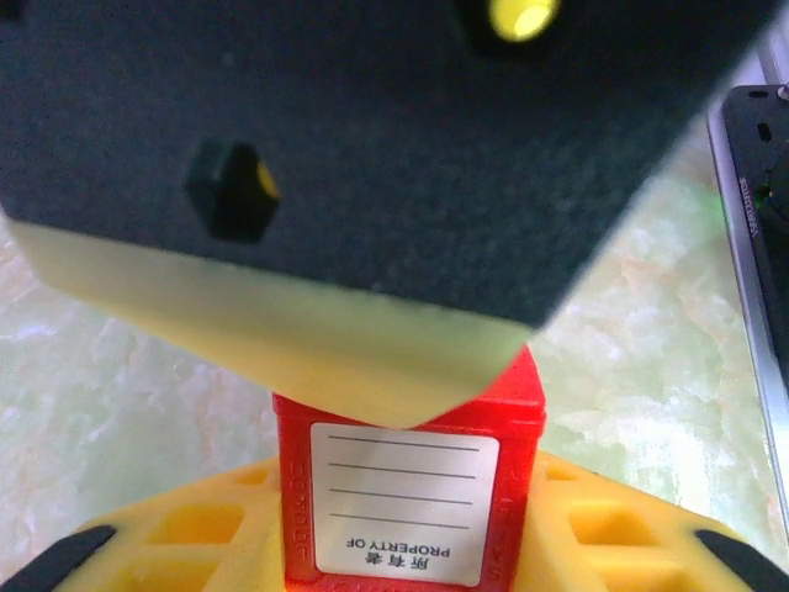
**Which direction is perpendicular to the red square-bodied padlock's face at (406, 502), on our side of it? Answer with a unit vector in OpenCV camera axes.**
(-0.08, 0.28, -0.96)

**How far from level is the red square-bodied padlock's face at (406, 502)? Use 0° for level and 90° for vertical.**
47 degrees.

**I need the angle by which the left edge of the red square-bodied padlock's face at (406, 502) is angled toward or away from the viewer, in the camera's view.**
Away by 4 degrees.

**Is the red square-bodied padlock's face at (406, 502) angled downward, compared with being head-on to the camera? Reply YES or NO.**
YES

